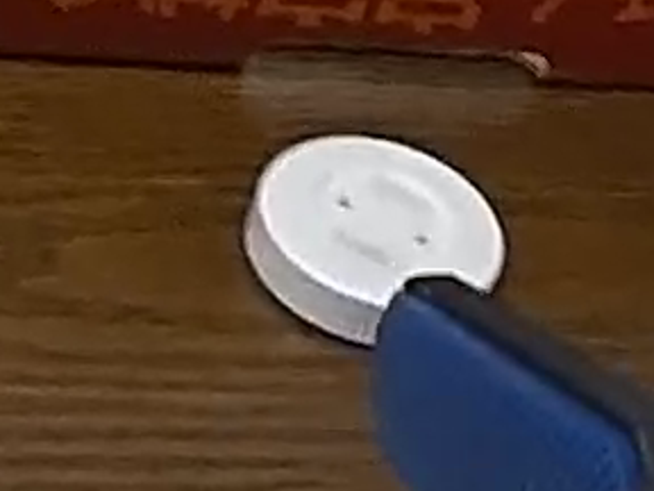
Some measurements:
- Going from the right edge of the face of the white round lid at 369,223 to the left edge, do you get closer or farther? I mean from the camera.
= closer
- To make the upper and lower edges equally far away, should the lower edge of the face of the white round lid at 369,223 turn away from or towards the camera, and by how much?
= turn it away from the camera by 50 deg
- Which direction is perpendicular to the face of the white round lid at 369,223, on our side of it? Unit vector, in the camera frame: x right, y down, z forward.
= x=0.26, y=-0.72, z=-0.64
